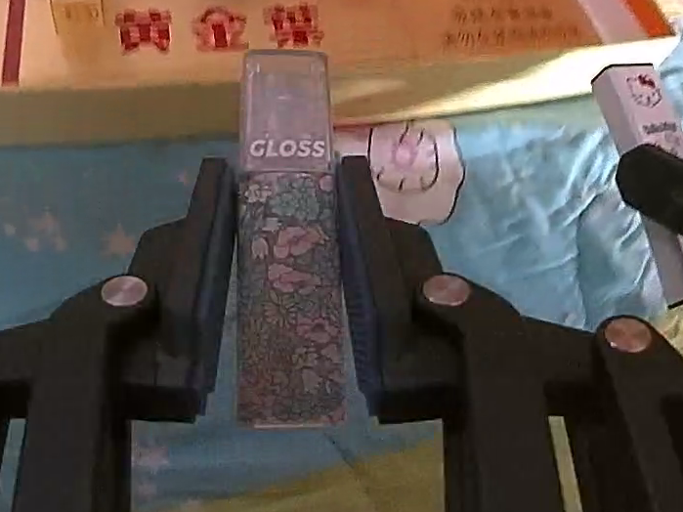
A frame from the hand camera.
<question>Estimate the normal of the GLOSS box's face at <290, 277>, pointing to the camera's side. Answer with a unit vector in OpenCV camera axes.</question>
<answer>[0.15, -0.23, -0.96]</answer>
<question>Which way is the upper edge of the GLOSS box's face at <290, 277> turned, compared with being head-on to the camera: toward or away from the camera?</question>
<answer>away</answer>
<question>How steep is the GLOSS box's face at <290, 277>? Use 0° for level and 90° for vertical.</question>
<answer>10°</answer>
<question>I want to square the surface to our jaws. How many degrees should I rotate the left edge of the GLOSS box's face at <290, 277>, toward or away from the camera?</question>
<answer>turn it 3° away from the camera</answer>
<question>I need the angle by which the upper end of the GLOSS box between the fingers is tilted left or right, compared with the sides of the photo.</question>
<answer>1° left</answer>
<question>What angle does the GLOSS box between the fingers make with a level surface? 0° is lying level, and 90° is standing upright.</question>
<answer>6°</answer>
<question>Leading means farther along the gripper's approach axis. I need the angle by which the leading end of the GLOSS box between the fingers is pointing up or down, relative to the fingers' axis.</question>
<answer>38° up</answer>
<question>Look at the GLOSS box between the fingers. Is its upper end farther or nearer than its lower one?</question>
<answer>farther</answer>
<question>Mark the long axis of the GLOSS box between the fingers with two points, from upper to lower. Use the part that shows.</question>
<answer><286, 50> and <292, 429></answer>
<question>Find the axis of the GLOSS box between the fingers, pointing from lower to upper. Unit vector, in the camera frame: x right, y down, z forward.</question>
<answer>[-0.05, -0.97, 0.24]</answer>
